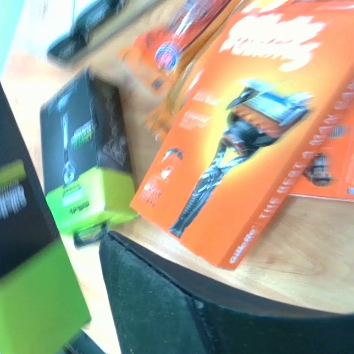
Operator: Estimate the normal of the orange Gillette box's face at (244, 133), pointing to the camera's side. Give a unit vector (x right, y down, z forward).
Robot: x=-0.58, y=-0.24, z=-0.78
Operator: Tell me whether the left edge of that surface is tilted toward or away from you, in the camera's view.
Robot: Away
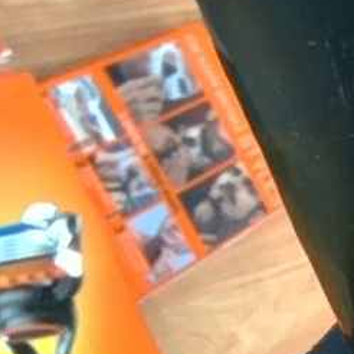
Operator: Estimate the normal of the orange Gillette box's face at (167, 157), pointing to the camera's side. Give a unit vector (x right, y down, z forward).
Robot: x=0.51, y=-0.20, z=-0.84
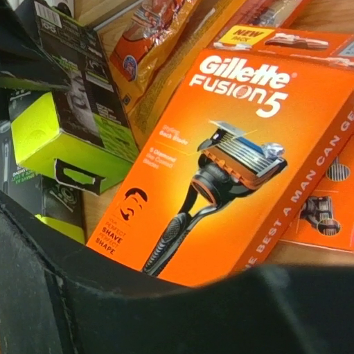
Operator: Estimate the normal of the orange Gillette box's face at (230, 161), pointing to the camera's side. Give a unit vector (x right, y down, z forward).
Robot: x=-0.50, y=-0.30, z=-0.81
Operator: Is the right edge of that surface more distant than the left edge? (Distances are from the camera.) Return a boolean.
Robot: False
